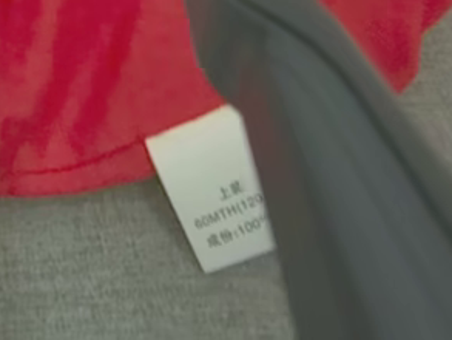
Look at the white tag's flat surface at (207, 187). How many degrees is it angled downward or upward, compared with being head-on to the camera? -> up by 4 degrees
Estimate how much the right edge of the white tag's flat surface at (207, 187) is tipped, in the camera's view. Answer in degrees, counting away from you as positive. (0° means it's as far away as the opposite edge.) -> 12
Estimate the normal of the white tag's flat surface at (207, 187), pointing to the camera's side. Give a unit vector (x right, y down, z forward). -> (0.23, -0.09, -0.97)
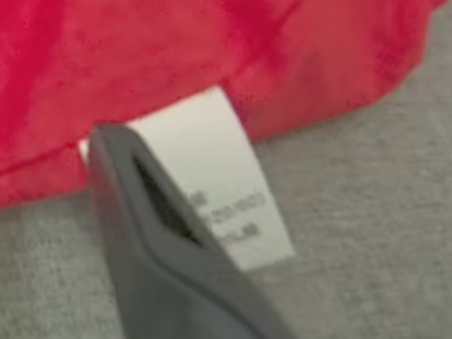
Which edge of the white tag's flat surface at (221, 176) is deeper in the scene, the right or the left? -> right
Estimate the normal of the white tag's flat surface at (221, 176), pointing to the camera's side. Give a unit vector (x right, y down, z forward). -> (0.16, 0.16, -0.97)
